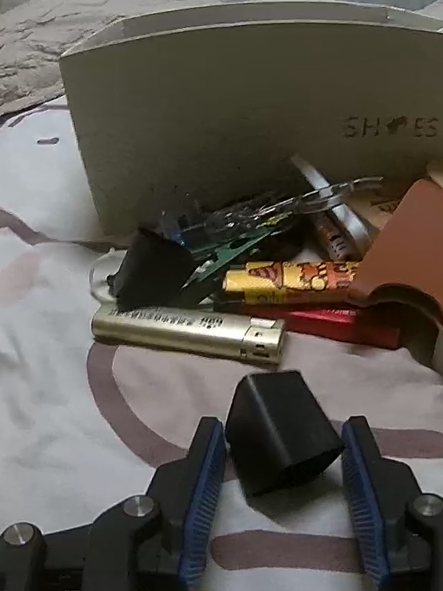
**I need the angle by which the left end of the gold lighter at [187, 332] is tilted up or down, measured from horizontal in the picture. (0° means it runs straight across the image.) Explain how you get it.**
Ends: left [91, 322]; right [283, 341]
Result: 6 degrees up

